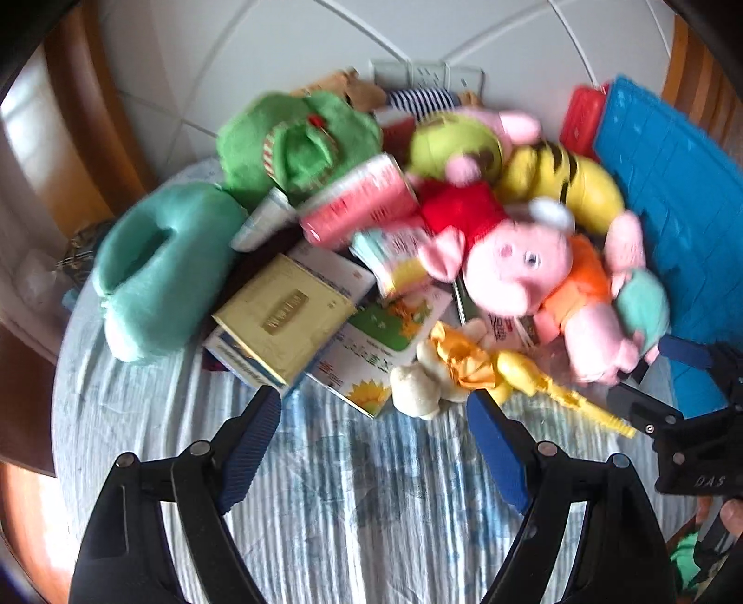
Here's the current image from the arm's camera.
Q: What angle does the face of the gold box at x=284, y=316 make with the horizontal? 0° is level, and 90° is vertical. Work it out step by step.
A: Normal (right, down, forward): (0.09, -0.51, -0.86)
Up: (-0.03, -0.54, -0.84)
Result: 7°
